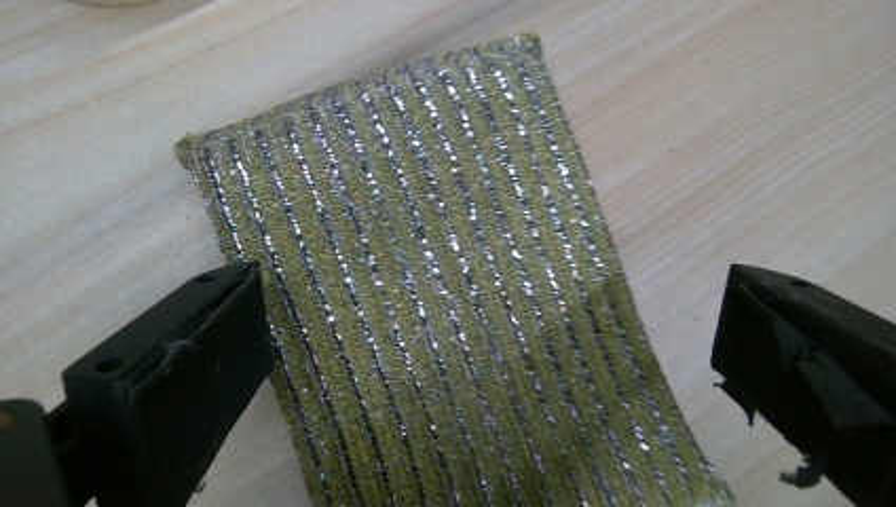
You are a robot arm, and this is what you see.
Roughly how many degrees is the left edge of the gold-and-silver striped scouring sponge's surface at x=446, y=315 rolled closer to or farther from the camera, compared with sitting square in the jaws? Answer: 7 degrees closer
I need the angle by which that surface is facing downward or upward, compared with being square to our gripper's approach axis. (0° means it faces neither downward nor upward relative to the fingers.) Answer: 26 degrees up
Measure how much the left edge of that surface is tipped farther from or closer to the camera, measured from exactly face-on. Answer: 7 degrees closer
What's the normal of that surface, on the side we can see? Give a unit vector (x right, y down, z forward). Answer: [0.12, -0.14, -0.98]
